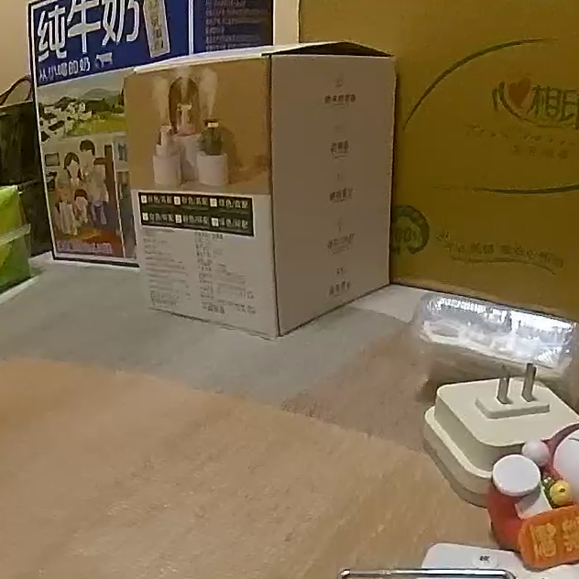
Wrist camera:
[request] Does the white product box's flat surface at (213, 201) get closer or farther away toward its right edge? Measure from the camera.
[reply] Closer
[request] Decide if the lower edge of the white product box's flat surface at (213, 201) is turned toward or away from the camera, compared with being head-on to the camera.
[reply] Away
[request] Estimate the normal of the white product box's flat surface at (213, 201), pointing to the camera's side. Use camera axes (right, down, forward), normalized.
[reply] (-0.62, 0.27, -0.74)
